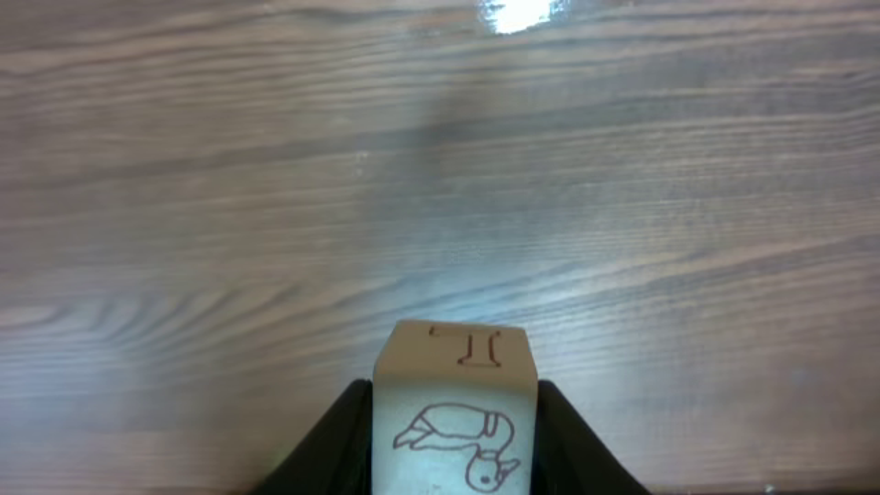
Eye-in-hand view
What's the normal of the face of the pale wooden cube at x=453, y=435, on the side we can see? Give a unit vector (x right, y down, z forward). [-0.01, 0.09, -1.00]
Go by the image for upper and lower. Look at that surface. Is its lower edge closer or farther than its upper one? Farther.
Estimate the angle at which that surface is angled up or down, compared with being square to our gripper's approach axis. Up by 21 degrees.
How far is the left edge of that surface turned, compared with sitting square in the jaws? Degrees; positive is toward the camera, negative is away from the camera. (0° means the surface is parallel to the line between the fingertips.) -1
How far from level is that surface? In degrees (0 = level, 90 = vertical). 18 degrees.
